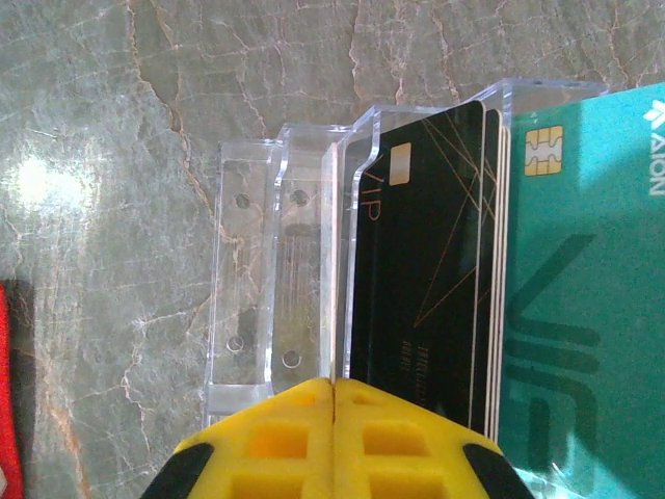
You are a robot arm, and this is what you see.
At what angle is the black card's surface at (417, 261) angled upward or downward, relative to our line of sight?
4° up
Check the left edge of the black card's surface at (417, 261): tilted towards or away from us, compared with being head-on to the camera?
away
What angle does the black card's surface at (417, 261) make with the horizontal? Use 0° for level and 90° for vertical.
62°
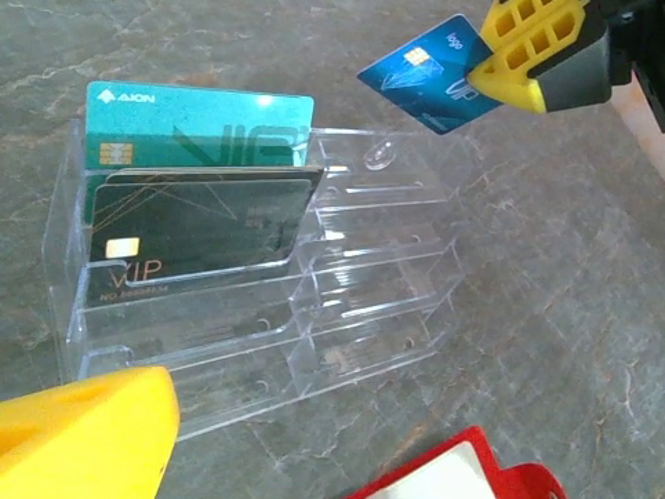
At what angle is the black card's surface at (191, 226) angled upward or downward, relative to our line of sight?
35° down
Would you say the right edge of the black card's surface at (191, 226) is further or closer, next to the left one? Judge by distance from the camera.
further
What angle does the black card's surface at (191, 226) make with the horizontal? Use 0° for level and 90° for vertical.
63°
